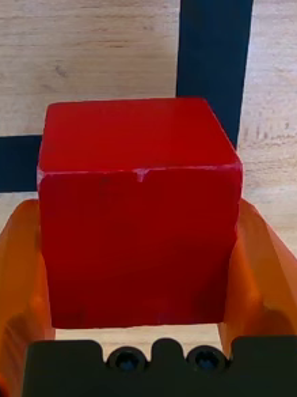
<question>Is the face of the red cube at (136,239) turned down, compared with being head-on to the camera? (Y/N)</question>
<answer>Y</answer>
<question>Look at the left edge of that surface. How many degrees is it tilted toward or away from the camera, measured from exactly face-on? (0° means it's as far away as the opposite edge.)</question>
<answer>Toward by 6 deg</answer>
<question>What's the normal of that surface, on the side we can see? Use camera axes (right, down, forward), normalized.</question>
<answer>x=0.11, y=0.52, z=-0.84</answer>
